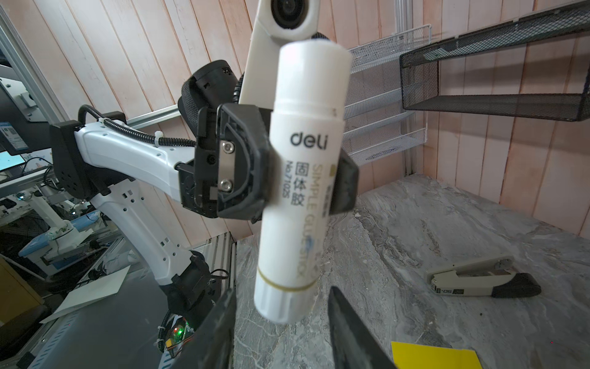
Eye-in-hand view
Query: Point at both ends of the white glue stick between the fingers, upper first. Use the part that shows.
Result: (318, 39) and (279, 323)
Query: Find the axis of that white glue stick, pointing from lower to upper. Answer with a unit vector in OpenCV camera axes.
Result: (0.13, -0.96, -0.23)
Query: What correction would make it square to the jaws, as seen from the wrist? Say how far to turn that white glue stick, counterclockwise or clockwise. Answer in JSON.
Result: {"turn": "counterclockwise", "degrees": 7}
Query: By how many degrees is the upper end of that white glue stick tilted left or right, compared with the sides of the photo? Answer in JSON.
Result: {"direction": "right", "degrees": 8}
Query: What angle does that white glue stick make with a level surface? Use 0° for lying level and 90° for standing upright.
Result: 66 degrees
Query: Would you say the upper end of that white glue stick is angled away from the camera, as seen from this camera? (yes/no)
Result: No
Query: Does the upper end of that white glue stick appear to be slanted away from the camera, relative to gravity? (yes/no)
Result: Yes
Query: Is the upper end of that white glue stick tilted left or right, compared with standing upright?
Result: Right
